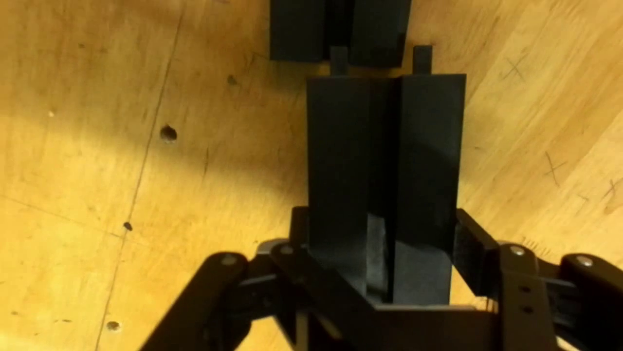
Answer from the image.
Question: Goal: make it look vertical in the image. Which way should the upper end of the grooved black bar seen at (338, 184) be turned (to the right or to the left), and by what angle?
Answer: turn it 1° to the right

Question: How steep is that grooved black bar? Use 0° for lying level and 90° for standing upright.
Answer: 12°

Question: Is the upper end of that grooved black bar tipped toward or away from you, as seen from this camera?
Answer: toward me

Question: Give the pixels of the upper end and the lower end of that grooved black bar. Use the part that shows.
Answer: (337, 76) and (339, 293)

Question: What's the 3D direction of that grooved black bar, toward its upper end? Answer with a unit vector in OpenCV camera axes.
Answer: [-0.03, -0.98, -0.21]

